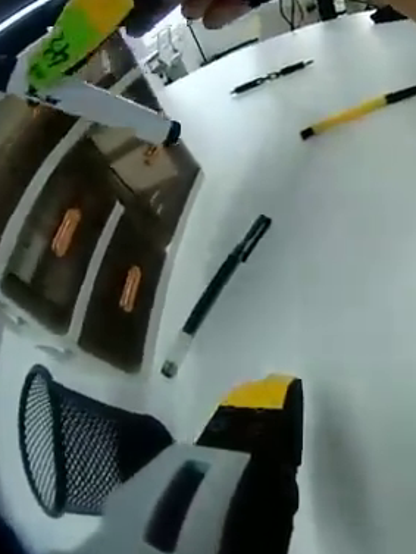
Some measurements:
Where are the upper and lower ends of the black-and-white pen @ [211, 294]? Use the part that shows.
[267, 216] and [164, 375]

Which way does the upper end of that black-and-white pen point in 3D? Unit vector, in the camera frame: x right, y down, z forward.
[0.59, -0.81, 0.03]

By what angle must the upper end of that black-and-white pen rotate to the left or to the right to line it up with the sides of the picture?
turn it left by 33°

